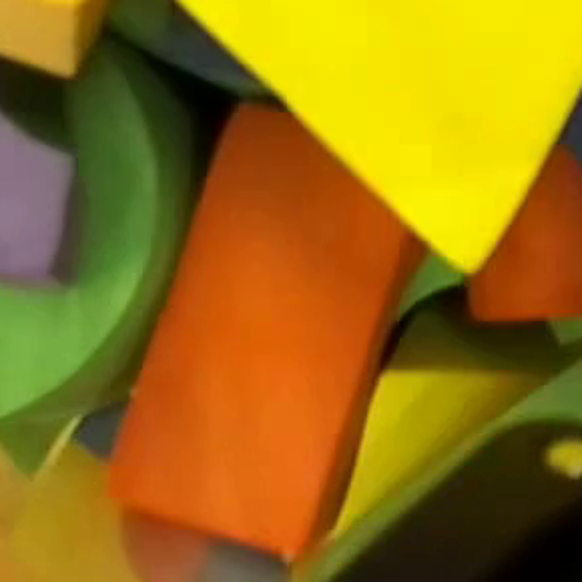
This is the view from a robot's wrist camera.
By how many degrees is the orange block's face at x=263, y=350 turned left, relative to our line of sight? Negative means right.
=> 15
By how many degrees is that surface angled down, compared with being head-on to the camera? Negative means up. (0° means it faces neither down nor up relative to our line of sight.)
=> 10
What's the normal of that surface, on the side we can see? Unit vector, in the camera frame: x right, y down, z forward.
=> [-0.24, 0.13, -0.96]
